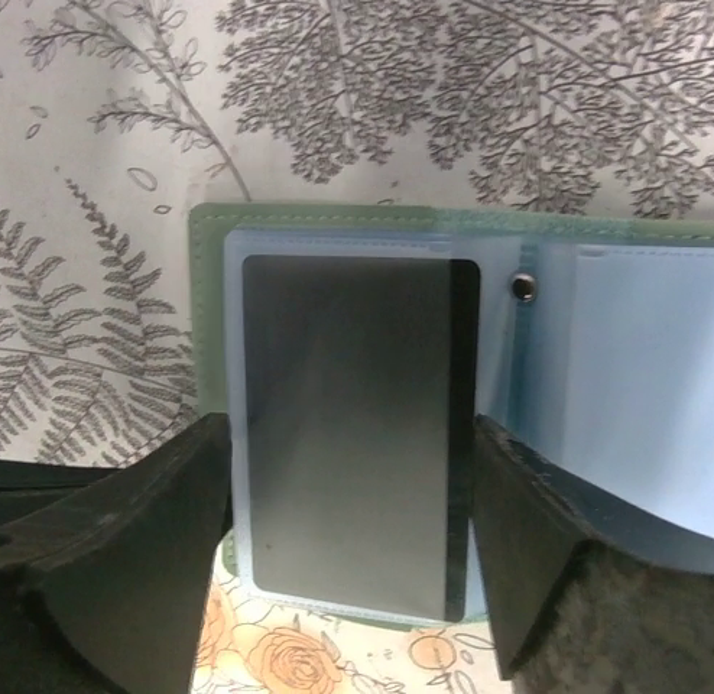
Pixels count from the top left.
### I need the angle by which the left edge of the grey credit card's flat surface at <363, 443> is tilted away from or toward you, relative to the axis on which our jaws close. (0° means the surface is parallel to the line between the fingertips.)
Away by 14°

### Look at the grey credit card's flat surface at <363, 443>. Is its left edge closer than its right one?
No

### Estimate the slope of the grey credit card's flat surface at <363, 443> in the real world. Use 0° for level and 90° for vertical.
3°

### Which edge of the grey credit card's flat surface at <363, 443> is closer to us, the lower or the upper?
Upper

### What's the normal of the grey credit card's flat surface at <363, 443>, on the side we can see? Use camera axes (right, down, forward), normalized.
x=-0.24, y=0.27, z=-0.93

